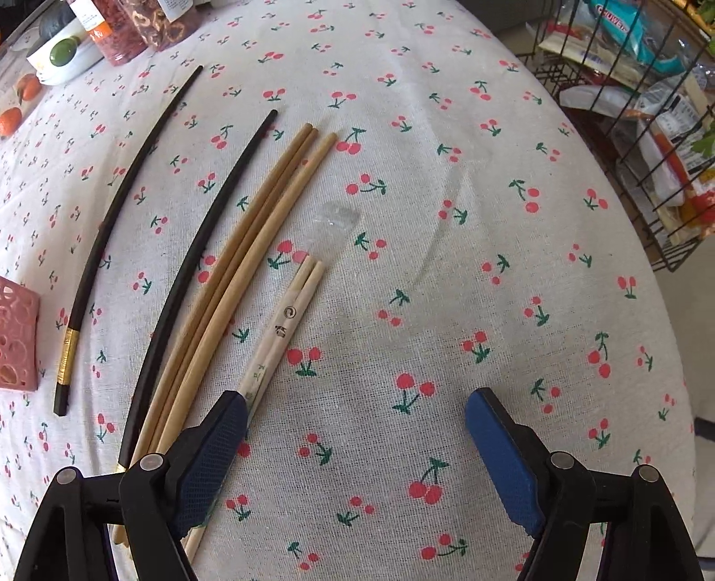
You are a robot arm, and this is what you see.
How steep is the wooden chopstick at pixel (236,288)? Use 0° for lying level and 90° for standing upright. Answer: 0°
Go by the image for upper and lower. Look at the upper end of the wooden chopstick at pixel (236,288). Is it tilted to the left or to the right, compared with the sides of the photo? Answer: right
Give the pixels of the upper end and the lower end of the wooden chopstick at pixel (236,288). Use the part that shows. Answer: (333,132) and (162,453)
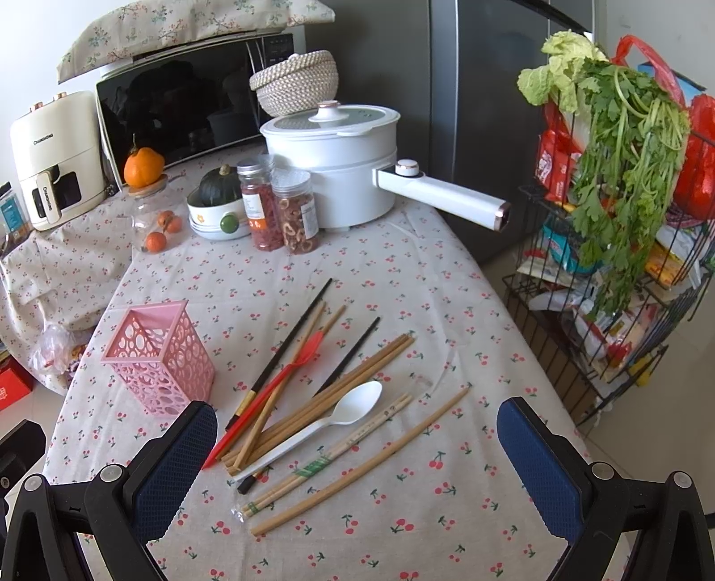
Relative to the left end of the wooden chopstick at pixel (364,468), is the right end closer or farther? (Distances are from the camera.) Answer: farther
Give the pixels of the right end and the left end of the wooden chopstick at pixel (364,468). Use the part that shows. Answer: (469,389) and (252,534)
